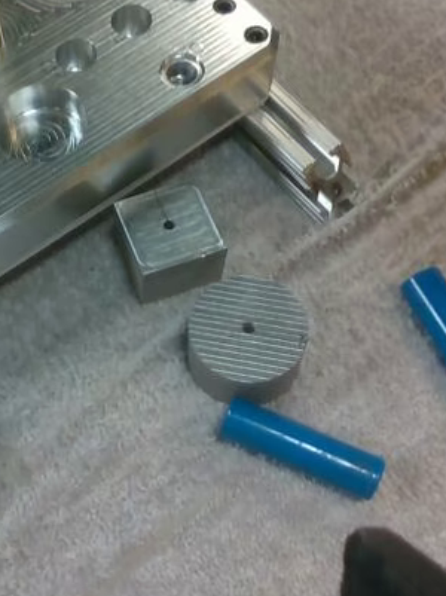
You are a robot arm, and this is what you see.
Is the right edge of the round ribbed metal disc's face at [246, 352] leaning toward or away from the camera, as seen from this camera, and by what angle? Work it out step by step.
Normal (right, down, forward): x=0.05, y=-0.44, z=-0.90
Result: away from the camera by 5°
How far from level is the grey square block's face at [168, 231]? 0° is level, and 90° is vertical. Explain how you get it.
Normal (right, down, forward): x=0.06, y=-0.46, z=-0.89
Up: x=0.05, y=-0.45, z=-0.89
Result: 1°
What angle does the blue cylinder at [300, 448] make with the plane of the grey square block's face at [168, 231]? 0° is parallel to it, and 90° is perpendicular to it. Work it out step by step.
Ends: right [380, 482]; left [225, 415]
Axis, left to right (right, down, forward): x=0.92, y=0.37, z=-0.09
Other normal: x=0.06, y=-0.46, z=-0.89
Result: 2°
